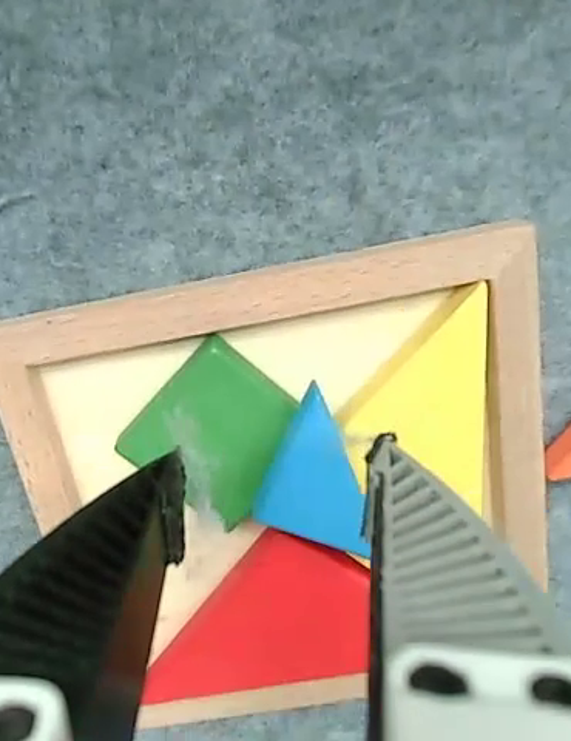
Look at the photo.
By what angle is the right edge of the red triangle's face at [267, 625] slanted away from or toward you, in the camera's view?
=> 1° away from me
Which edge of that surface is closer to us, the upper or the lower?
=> the upper edge
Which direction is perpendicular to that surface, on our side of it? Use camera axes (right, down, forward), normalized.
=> x=0.05, y=0.39, z=-0.92
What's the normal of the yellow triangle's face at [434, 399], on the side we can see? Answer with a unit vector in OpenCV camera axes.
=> x=0.11, y=0.36, z=-0.93
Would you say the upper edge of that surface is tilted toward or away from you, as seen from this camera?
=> toward me
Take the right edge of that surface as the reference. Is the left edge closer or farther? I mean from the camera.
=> closer
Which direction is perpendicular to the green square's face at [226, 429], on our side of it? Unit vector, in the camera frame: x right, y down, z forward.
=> x=0.03, y=0.32, z=-0.95
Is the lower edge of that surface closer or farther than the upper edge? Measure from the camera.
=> farther
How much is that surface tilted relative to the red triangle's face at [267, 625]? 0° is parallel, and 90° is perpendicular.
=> 4°
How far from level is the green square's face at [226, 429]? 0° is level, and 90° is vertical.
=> 4°
